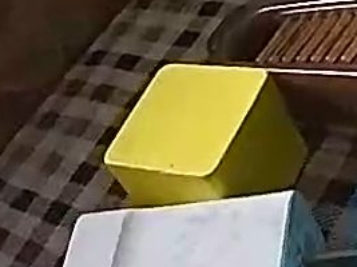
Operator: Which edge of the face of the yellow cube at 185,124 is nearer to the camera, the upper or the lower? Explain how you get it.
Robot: Normal (right, down, forward): x=-0.46, y=-0.63, z=-0.63
Result: The lower edge.
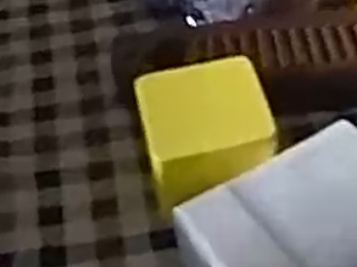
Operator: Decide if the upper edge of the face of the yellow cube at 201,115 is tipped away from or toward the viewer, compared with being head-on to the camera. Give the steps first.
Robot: Normal (right, down, forward): x=-0.10, y=-0.63, z=-0.77
Result: Away from the viewer.
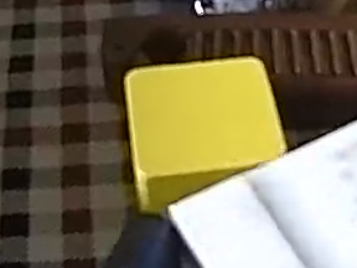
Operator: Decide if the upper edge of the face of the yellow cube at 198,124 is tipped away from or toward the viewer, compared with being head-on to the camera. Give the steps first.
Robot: Normal (right, down, forward): x=-0.05, y=-0.63, z=-0.77
Result: Away from the viewer.
